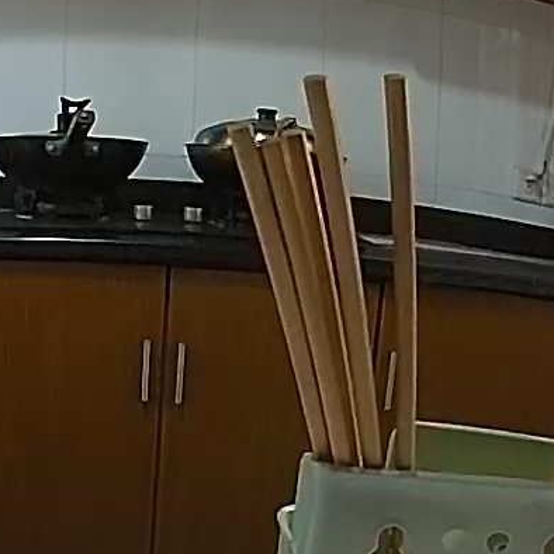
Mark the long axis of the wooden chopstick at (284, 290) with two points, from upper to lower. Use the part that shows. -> (239, 123) and (322, 461)
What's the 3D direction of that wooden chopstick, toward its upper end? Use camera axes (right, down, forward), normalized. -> [-0.20, -0.86, -0.47]
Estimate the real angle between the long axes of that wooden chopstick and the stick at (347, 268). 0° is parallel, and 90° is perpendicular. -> 3 degrees.
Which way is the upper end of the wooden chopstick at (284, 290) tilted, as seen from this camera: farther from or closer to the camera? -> Closer to the camera.
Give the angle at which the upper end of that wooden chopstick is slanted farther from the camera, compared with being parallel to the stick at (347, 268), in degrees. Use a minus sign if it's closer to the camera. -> -1
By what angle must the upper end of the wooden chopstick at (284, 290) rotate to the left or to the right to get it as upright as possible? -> Turn it 18 degrees to the right.
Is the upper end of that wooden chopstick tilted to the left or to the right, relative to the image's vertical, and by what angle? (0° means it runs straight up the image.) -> 14 degrees to the left.
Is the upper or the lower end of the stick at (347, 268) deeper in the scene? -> The lower end.
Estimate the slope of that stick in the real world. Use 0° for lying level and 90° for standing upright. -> 64 degrees.
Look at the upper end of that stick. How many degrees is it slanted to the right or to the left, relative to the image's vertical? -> 8 degrees to the left.
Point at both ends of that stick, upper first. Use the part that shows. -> (312, 74) and (370, 465)
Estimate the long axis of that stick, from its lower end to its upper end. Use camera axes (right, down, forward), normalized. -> [-0.16, -0.88, -0.45]
